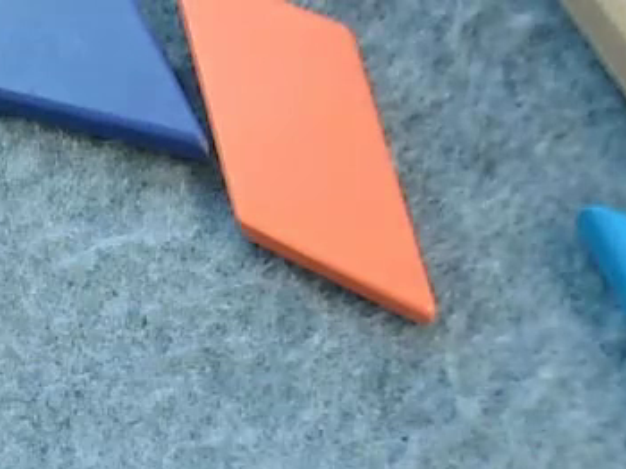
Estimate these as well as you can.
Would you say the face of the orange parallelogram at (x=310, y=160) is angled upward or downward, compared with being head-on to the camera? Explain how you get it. Normal (right, down, forward): (-0.03, -0.30, -0.95)
Result: upward
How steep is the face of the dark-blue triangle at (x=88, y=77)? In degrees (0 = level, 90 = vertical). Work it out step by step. Normal (right, down, forward): (-0.06, -0.27, -0.96)
Up: (-0.06, -0.31, -0.95)
Result: 2°
